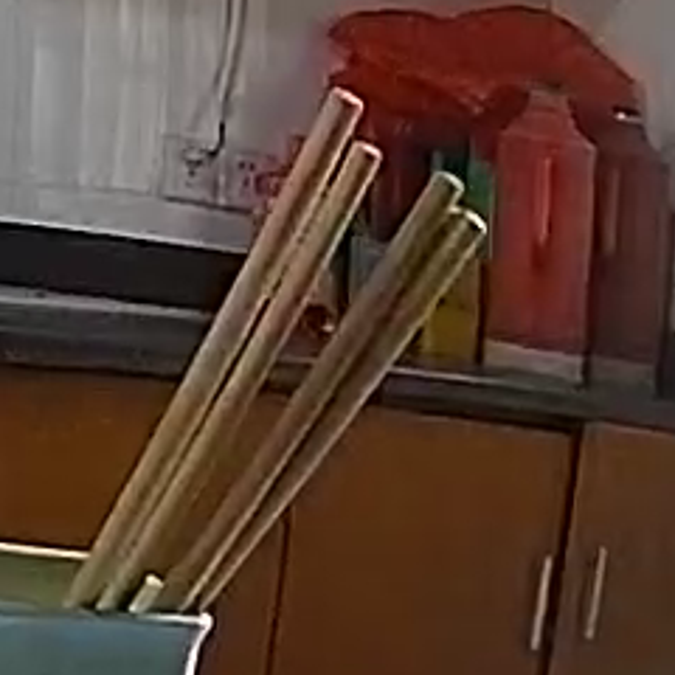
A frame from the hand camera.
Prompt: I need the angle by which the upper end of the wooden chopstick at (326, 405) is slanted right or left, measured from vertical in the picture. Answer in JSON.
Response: {"direction": "right", "degrees": 36}

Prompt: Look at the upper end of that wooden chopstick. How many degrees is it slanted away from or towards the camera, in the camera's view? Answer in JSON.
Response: {"direction": "towards", "degrees": 6}

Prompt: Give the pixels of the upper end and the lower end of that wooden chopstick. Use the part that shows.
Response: (475, 193) and (169, 614)

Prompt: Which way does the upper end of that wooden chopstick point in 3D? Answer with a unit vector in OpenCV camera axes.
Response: (0.60, -0.80, -0.07)

